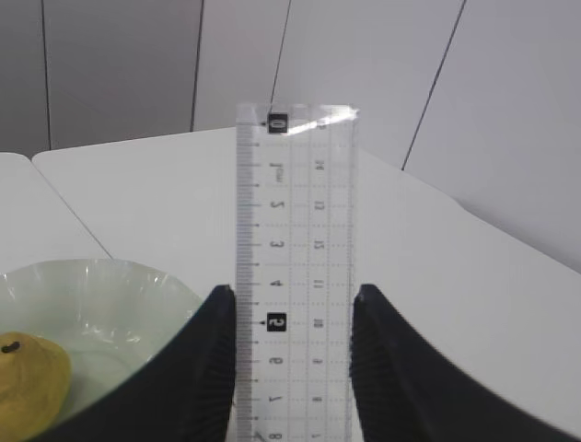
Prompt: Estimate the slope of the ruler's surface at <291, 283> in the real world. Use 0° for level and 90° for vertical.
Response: 64 degrees

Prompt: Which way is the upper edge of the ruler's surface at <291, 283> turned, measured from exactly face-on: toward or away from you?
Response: Toward

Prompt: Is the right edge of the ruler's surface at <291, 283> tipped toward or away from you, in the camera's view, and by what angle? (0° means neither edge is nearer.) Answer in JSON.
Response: {"direction": "away", "degrees": 5}

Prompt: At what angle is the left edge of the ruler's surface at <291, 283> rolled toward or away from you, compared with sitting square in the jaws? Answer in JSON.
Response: {"direction": "toward", "degrees": 4}

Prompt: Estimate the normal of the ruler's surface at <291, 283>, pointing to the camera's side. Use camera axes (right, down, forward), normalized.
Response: [0.08, 0.10, -0.99]

